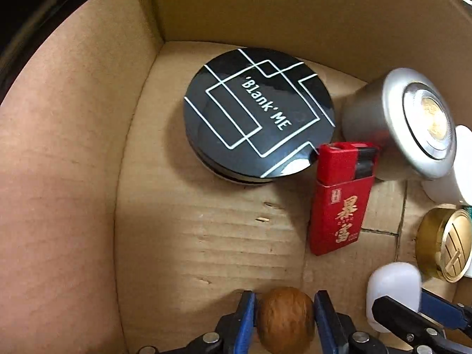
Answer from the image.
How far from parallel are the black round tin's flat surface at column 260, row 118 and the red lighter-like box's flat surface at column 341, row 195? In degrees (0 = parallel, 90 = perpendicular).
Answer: 25 deg
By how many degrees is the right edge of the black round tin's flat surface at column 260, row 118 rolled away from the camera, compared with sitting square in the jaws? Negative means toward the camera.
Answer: 15
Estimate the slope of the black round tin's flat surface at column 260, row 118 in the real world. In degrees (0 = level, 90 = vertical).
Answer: 2 deg
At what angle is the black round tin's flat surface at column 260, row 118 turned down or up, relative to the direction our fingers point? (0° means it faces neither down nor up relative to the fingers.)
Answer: Up by 2 deg
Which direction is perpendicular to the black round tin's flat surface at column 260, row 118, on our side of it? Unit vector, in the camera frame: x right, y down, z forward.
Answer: x=0.06, y=-0.06, z=-1.00
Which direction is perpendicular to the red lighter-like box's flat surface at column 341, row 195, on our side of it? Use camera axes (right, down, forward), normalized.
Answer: x=0.20, y=0.34, z=-0.92
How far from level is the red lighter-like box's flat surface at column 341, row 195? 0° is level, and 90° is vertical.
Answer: 27 deg
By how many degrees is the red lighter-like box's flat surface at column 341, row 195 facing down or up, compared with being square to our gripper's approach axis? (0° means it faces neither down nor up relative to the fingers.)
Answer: Down by 23 deg
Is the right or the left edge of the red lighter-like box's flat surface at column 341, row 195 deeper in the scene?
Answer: Right
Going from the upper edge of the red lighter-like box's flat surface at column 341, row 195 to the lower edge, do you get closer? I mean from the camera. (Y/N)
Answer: N
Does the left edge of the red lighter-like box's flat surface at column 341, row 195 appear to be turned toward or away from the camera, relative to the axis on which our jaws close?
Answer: Toward
